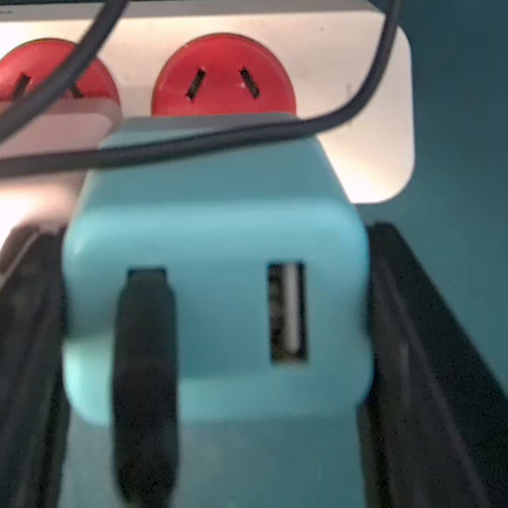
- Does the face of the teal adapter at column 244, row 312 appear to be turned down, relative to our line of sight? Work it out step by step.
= Normal (right, down, forward): (0.11, 0.38, -0.92)
Result: Yes
